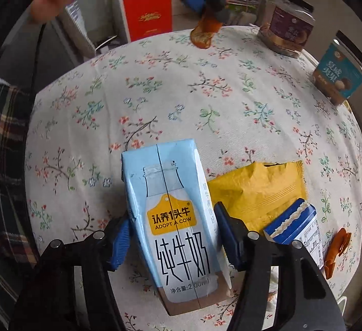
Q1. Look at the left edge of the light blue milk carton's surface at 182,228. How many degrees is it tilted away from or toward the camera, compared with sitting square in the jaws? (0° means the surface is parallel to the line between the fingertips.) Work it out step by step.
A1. Normal (right, down, forward): [0.09, -0.32, -0.94]
Line between the fingertips: [1.00, 0.00, 0.03]
Result: Toward by 4 deg.

